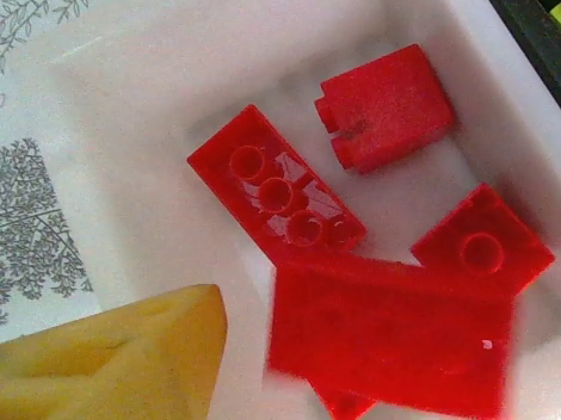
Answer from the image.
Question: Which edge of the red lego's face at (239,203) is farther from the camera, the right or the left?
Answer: Left

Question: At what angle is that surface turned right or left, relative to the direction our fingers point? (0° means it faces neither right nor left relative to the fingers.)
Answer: 2° right

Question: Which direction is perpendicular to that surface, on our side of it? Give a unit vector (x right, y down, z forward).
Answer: [-0.21, -0.08, -0.97]

